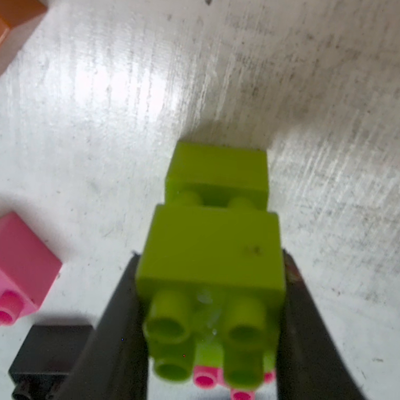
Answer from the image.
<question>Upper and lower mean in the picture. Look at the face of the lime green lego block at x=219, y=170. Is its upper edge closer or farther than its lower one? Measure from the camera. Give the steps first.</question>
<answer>Normal (right, down, forward): [0.08, -0.76, -0.65]
Result: farther</answer>
